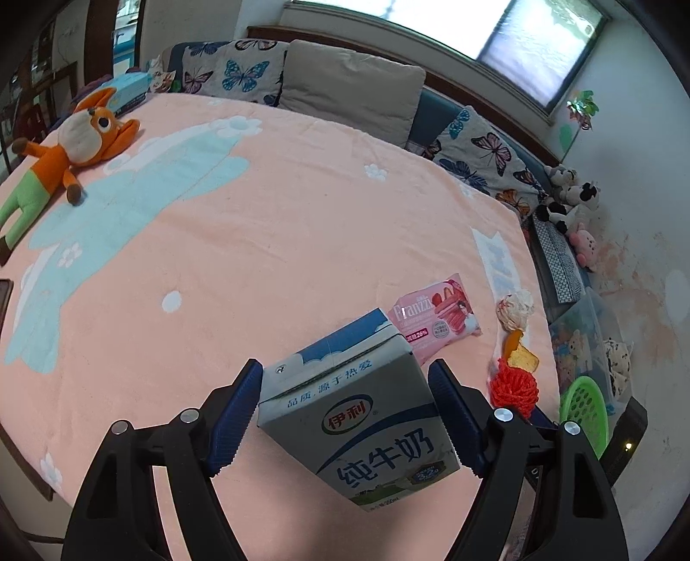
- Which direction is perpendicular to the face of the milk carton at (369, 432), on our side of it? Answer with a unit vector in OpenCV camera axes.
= x=0.09, y=0.21, z=-0.97
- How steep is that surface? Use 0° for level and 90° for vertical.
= 47 deg
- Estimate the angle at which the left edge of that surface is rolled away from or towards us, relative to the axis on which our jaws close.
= 4 deg towards us
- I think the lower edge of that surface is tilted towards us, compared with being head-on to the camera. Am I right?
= No
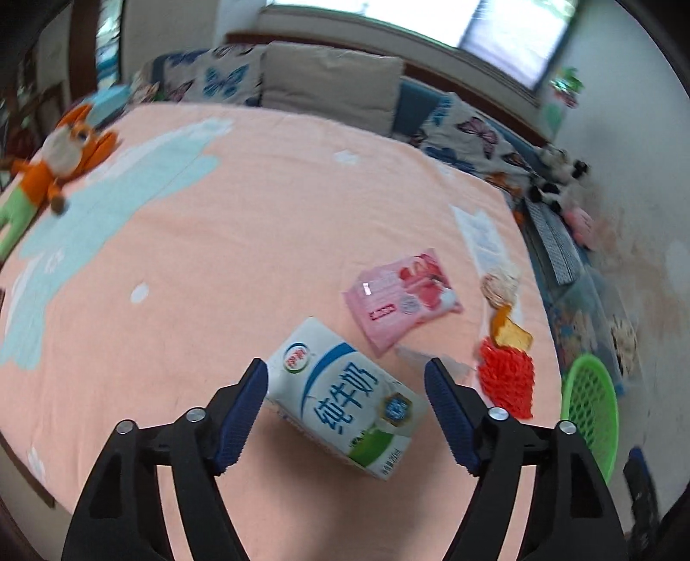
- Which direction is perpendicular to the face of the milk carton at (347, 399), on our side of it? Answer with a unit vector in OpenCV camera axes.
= x=0.26, y=-0.57, z=-0.78
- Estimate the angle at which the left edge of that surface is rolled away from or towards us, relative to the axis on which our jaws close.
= 14 deg towards us
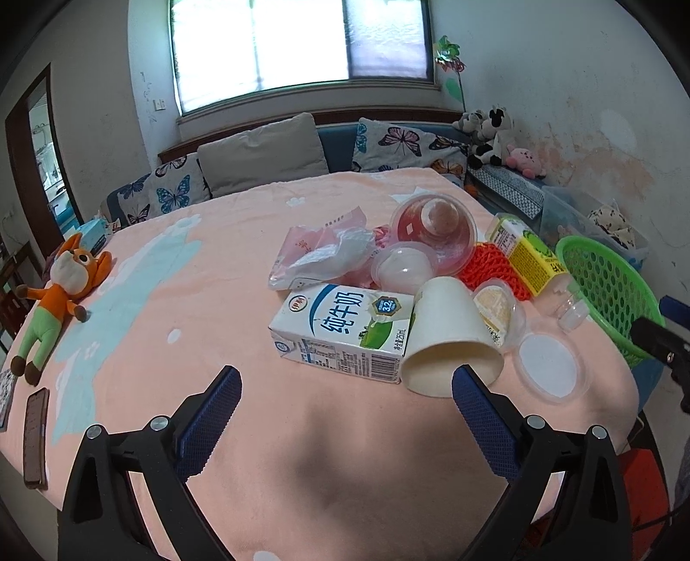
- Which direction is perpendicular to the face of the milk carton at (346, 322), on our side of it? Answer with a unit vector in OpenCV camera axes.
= x=-0.07, y=-0.79, z=-0.61
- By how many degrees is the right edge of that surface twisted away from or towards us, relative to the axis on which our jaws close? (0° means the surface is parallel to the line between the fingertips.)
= 5 deg towards us
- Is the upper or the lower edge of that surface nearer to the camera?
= The lower edge
